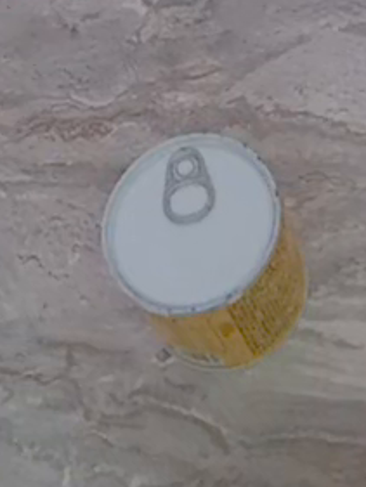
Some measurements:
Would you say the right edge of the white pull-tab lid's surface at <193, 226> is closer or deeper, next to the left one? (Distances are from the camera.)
Closer
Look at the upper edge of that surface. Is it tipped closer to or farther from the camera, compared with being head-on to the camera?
Farther from the camera
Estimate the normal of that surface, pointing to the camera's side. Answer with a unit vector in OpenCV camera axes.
(-0.27, -0.42, -0.87)
